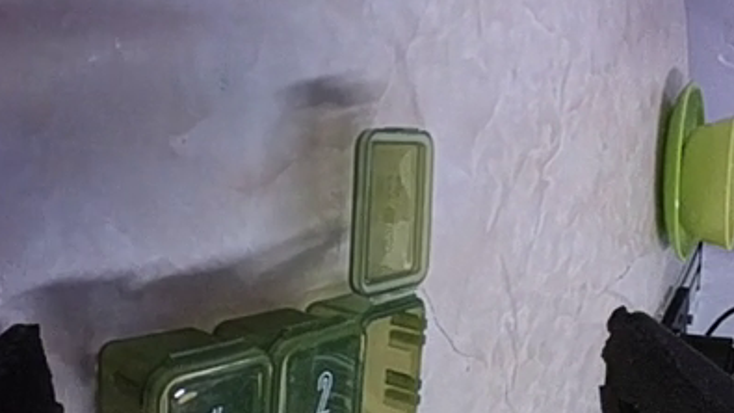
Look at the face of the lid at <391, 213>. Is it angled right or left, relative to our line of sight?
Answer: right
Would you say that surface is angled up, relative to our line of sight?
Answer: no
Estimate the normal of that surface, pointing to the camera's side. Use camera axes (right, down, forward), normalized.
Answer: [0.74, 0.12, -0.66]
